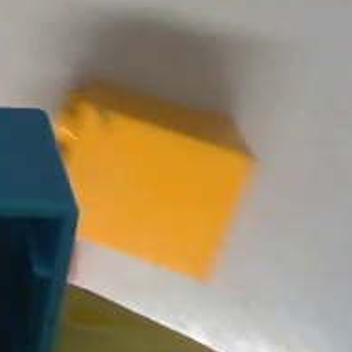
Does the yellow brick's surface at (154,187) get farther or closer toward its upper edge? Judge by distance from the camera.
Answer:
closer
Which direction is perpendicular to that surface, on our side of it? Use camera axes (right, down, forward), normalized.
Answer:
x=0.05, y=0.31, z=-0.95
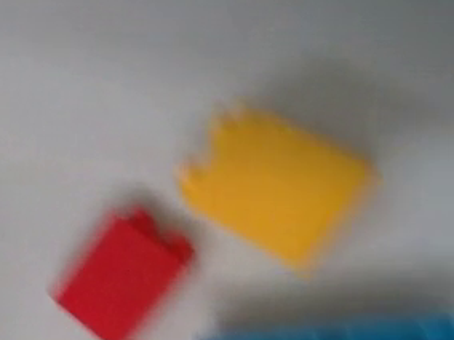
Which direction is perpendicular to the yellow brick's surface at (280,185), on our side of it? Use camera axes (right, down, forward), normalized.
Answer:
x=-0.15, y=-0.08, z=-0.99
